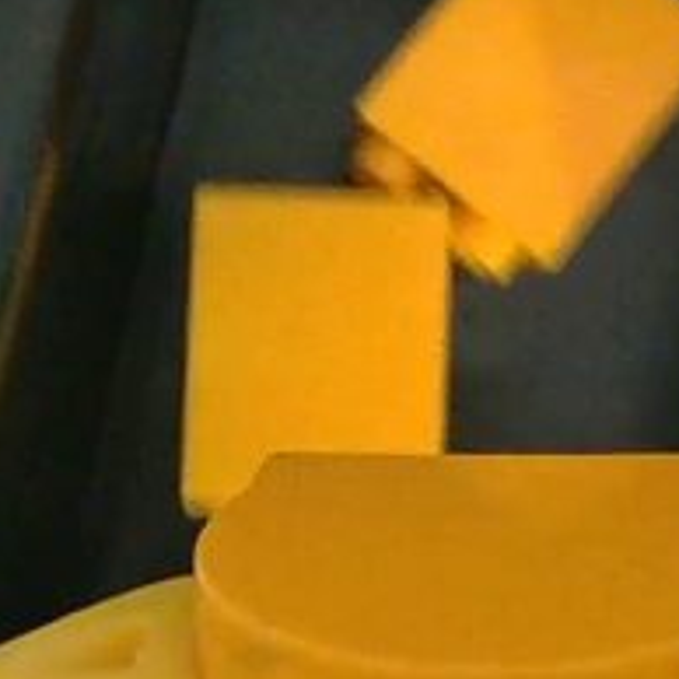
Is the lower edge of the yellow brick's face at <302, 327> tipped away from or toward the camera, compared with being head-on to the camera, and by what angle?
3° away

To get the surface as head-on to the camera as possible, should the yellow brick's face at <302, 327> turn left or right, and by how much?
0°

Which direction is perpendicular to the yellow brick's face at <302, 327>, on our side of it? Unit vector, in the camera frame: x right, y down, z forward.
(0.03, 0.06, -1.00)

